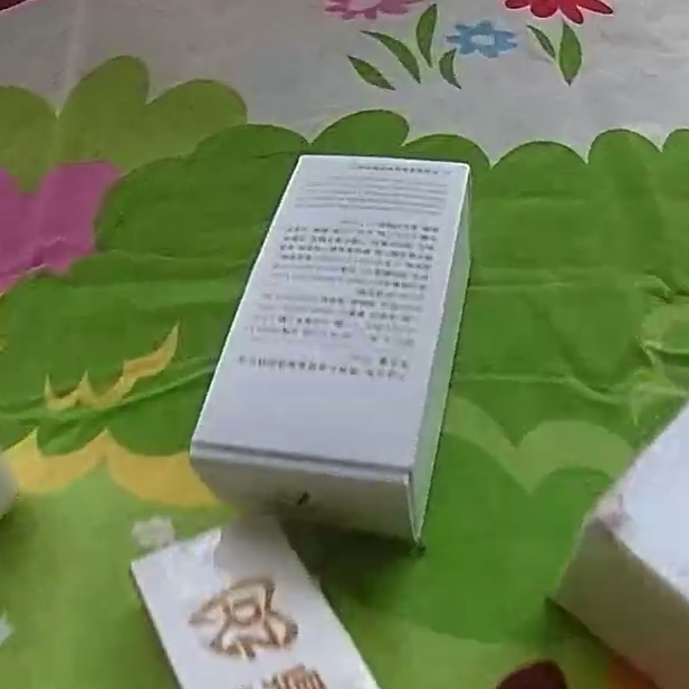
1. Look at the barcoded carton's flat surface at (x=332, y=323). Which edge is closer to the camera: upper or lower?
lower
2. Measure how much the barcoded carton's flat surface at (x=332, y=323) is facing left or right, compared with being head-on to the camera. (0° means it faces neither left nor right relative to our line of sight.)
11° left
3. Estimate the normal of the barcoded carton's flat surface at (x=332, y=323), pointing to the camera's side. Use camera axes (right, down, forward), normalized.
[-0.13, -0.57, -0.81]
